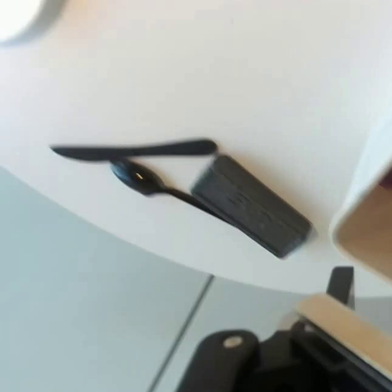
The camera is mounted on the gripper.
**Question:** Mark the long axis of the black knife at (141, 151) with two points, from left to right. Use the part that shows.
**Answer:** (51, 156) and (217, 147)

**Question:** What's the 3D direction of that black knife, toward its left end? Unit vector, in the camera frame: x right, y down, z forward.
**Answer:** (-0.86, 0.05, 0.51)

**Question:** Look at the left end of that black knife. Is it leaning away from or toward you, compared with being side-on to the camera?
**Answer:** Away from me

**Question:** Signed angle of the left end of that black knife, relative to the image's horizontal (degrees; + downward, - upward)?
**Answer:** 3

